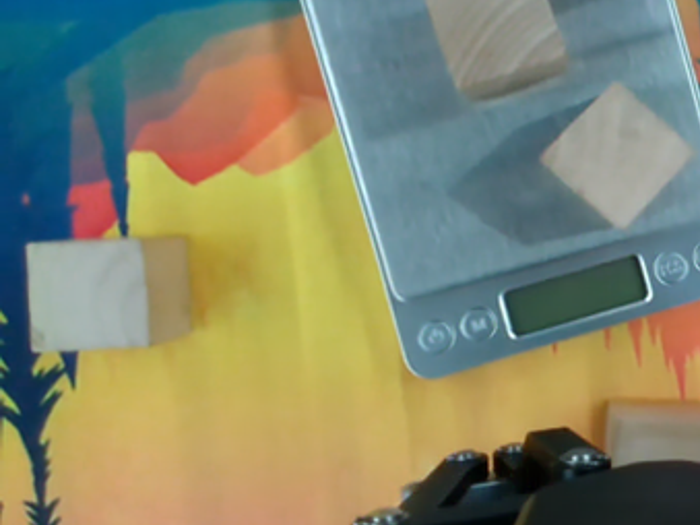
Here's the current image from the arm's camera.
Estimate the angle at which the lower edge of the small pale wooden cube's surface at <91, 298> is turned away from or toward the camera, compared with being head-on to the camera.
5° away from the camera.
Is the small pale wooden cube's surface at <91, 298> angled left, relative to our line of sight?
Yes.
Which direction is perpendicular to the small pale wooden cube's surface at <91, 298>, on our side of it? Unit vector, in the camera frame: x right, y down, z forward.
[-0.21, 0.05, -0.98]
